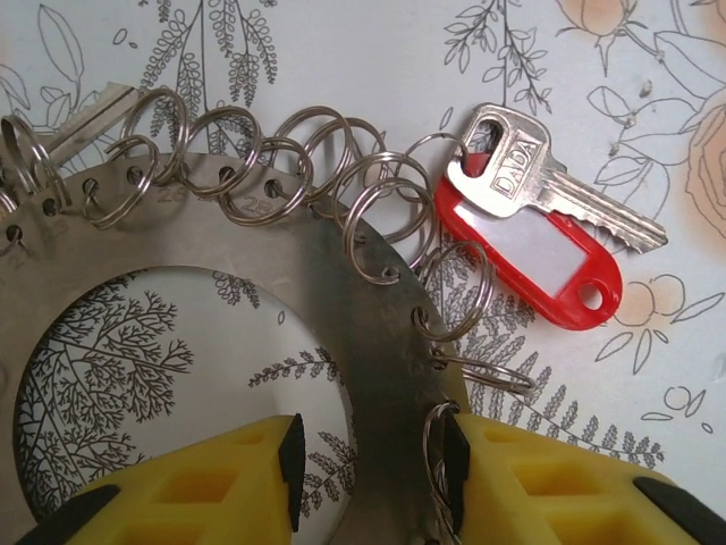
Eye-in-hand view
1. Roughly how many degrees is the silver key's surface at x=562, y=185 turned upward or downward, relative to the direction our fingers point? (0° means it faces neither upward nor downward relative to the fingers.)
27 degrees upward.
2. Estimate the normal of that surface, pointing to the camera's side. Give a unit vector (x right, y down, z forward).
(-0.01, -0.02, -1.00)
